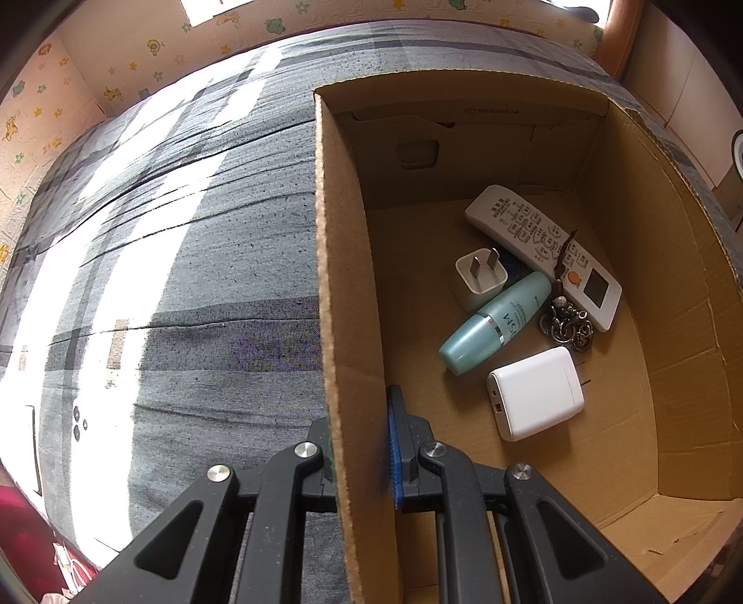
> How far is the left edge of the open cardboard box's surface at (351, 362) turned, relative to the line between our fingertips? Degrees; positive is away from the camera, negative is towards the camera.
-66
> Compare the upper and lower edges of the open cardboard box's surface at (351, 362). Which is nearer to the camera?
lower
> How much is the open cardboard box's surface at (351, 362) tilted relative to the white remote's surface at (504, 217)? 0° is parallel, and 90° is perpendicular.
74 degrees
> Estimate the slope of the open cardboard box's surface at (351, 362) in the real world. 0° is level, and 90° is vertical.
74 degrees
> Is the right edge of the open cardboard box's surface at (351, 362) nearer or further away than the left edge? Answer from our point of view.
further away
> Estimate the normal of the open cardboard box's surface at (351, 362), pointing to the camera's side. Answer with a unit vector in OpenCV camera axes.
[0.93, -0.25, -0.29]
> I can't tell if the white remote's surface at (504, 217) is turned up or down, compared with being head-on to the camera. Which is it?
up
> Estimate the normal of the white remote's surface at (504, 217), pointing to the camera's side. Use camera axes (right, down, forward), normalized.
[-0.10, -0.36, -0.93]
